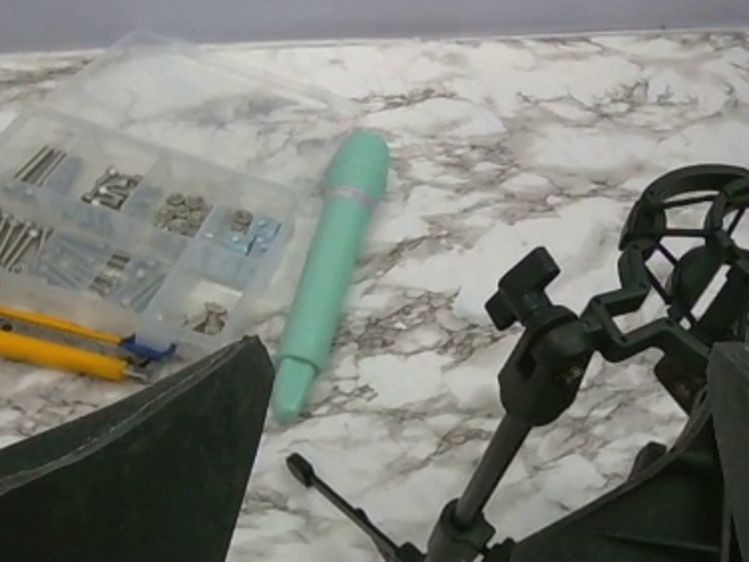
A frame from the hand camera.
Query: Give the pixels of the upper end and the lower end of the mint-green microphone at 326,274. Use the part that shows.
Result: 371,131 and 281,421
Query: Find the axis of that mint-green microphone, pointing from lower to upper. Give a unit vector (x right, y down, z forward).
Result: (0.22, -0.82, 0.52)
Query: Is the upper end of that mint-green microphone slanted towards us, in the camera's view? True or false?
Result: false
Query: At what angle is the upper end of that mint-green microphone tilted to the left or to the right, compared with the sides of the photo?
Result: to the right by 17 deg
